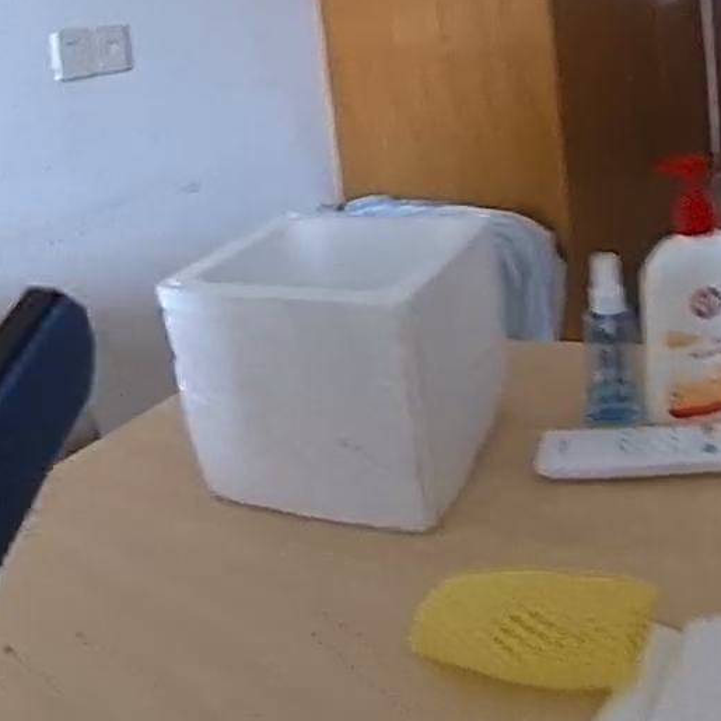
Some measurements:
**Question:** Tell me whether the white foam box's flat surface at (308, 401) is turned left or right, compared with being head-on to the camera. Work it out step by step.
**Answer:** Normal (right, down, forward): [-0.42, 0.43, -0.80]
Result: Left

